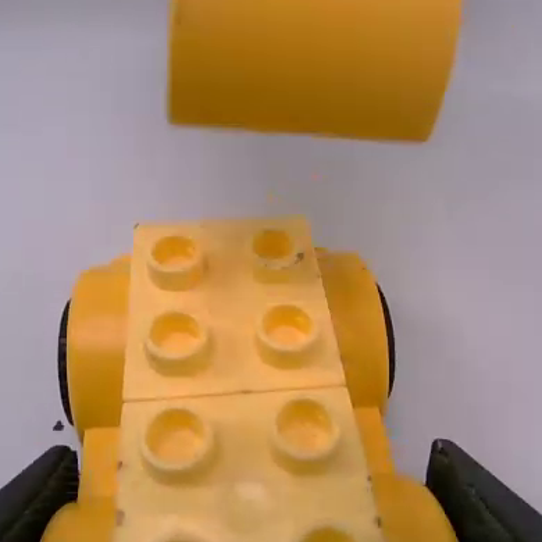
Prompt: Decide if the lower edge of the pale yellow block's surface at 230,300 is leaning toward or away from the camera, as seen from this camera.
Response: Toward the camera

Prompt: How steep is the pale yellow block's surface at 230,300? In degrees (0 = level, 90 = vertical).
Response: 1 degree

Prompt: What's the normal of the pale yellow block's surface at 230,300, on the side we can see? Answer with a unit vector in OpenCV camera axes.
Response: [0.03, -0.66, -0.75]

